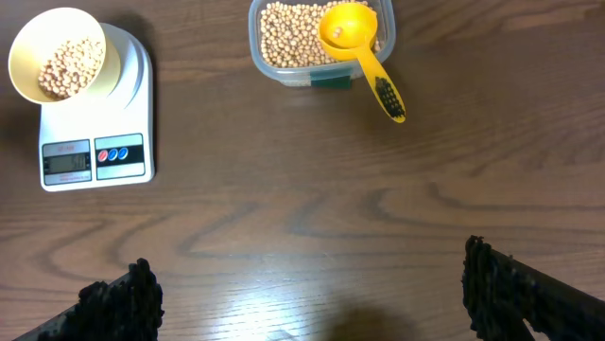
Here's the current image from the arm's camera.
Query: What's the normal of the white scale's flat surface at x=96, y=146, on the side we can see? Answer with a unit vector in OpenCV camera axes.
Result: [-0.07, -0.05, -1.00]
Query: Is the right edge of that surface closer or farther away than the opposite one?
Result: closer
